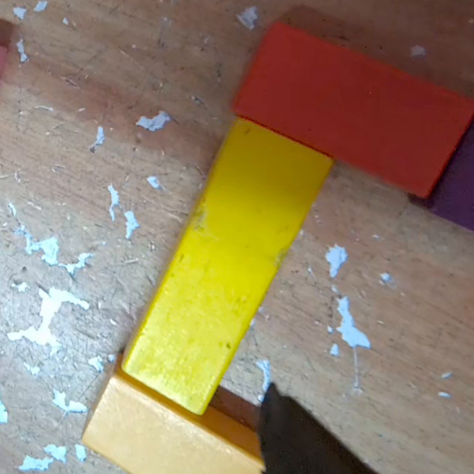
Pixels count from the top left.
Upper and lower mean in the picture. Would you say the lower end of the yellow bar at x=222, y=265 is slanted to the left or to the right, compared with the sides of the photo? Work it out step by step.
Ends: lower x=162, y=398; upper x=281, y=135
Result: Left

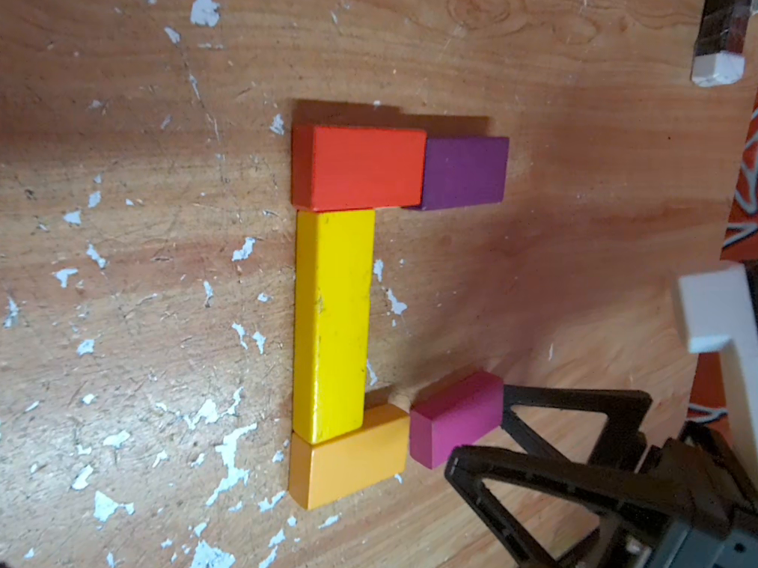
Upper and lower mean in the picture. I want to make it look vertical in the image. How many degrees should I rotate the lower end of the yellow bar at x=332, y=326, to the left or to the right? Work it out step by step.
Ends: lower x=324, y=445; upper x=341, y=208
Result: Turn it 4° right

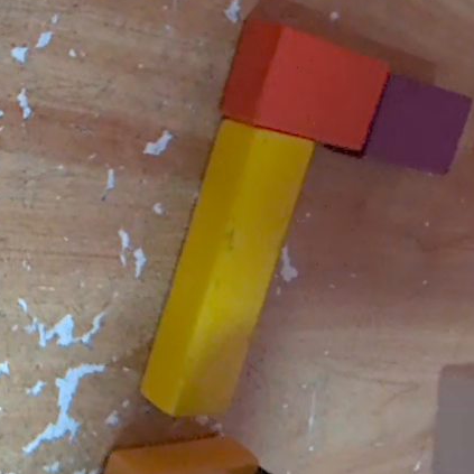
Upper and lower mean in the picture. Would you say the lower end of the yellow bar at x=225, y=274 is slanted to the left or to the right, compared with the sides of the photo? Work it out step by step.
Ends: lower x=181, y=420; upper x=267, y=128
Result: Left

